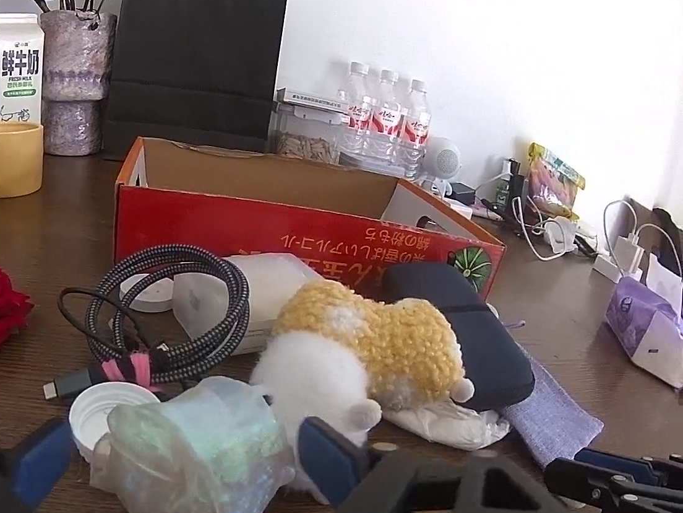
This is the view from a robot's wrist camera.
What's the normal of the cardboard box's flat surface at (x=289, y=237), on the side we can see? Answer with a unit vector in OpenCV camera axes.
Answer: [0.31, 0.43, -0.85]
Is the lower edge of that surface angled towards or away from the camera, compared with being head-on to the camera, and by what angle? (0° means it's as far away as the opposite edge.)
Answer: 24° away
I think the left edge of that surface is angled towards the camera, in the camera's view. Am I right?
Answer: yes
